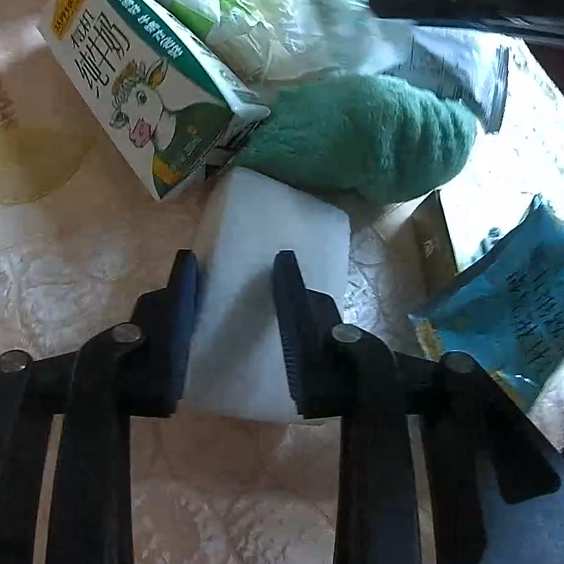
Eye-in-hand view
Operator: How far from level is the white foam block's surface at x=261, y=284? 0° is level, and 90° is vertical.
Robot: 13°
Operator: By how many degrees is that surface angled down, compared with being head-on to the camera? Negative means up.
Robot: -16
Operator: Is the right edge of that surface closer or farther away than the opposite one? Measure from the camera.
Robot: farther away
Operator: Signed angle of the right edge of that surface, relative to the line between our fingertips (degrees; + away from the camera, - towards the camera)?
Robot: 24
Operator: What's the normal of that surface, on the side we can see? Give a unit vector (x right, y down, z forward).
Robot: (0.52, -0.25, -0.82)
